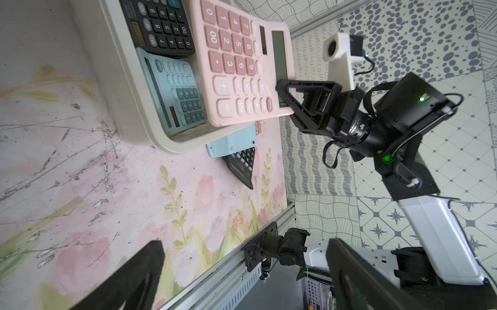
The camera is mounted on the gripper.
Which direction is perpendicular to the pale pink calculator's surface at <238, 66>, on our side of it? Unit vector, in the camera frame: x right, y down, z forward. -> x=0.69, y=0.01, z=-0.73
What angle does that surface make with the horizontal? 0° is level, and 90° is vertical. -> 13°
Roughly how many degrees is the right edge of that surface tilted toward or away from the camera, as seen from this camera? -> 43° away
